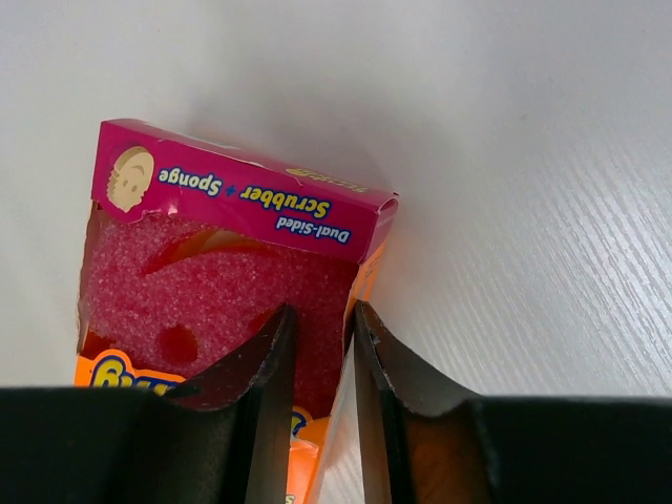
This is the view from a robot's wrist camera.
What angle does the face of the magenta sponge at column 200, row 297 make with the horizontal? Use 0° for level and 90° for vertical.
8°

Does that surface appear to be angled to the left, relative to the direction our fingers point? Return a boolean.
true

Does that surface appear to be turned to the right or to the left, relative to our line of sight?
to the left

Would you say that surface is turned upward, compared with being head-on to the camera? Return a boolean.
false

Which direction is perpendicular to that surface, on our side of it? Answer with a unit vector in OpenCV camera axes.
(-0.21, 0.19, -0.96)

